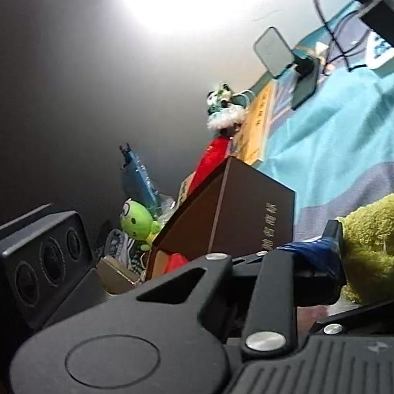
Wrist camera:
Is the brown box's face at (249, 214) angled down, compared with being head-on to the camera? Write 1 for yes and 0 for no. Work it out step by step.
Normal (right, down, forward): [0.42, -0.47, -0.77]
Result: 0
